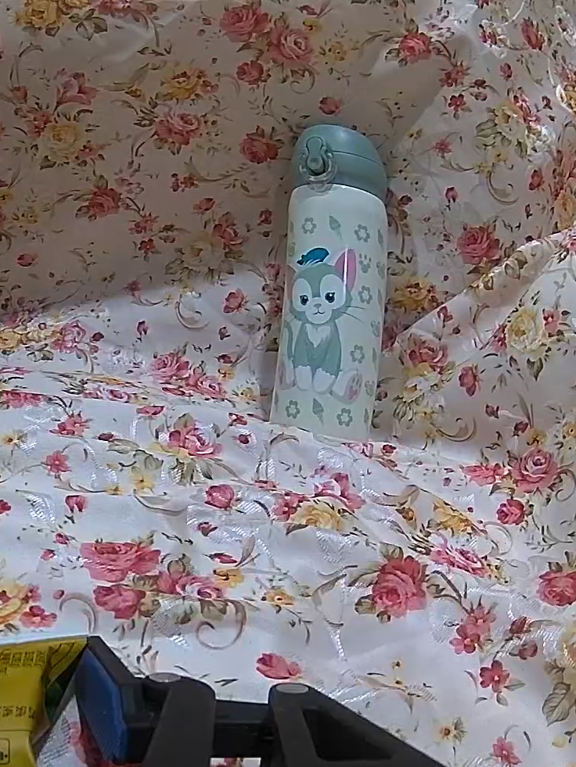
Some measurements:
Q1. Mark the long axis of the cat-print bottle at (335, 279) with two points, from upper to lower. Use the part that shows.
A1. (339, 126) and (316, 432)

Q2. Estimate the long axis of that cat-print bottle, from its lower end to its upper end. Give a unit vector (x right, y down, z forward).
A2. x=0.17, y=-0.99, z=0.00

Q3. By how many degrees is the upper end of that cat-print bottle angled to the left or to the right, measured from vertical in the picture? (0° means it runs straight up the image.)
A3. Right by 4°

